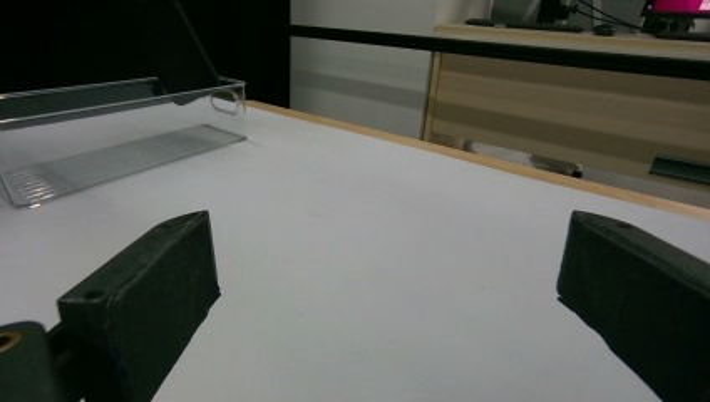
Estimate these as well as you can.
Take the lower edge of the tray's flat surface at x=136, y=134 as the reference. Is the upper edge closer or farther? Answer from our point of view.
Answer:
Closer
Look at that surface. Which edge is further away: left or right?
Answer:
The right edge
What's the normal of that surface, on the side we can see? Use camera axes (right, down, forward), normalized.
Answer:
[0.80, 0.42, -0.42]
